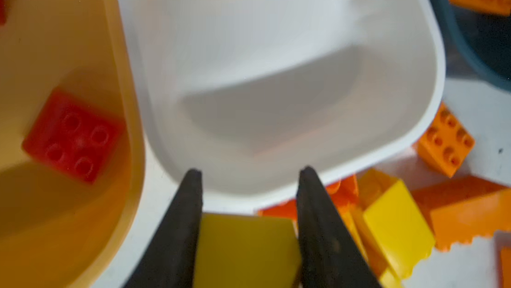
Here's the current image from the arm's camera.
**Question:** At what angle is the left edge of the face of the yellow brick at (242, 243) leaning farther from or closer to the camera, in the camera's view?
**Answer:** Closer by 18°

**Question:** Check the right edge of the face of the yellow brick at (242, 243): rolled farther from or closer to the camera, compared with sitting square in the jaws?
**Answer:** Farther

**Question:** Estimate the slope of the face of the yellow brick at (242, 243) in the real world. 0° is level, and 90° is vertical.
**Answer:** 38°

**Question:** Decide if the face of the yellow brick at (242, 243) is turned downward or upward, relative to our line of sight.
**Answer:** Up

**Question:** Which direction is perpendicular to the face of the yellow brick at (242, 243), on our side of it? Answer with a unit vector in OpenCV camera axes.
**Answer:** (0.32, -0.46, -0.83)

